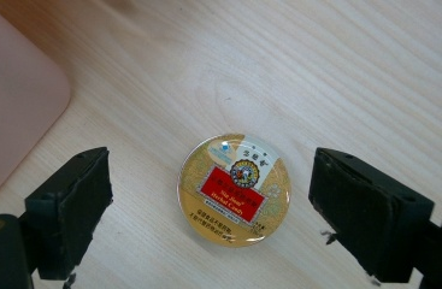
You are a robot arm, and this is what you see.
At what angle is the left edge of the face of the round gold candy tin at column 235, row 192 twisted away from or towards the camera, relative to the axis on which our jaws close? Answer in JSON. {"direction": "none", "degrees": 0}
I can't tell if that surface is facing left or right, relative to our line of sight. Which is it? Right
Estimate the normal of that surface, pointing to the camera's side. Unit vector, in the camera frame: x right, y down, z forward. x=0.14, y=-0.09, z=-0.99
